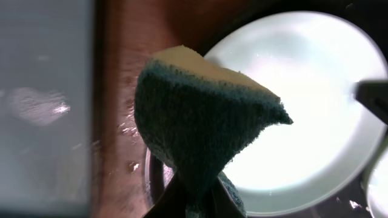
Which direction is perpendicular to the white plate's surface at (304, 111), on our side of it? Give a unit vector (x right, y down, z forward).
[0.05, 0.32, -0.95]
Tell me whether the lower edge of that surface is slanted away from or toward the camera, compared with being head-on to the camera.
Away.
